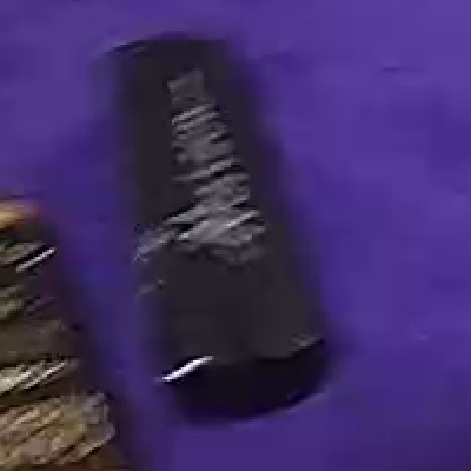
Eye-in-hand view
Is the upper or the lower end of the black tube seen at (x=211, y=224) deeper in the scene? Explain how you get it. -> Ends: upper (x=163, y=35); lower (x=258, y=415)
Axis, lower to upper (right, down, forward): (-0.17, -0.64, 0.75)
Result: Upper.
